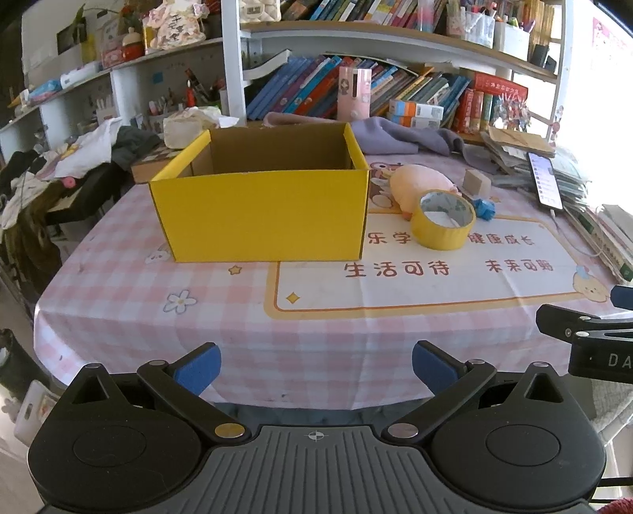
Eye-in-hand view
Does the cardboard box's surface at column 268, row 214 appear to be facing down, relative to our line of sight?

yep

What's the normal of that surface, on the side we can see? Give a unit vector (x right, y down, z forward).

x=0.01, y=0.65, z=-0.76

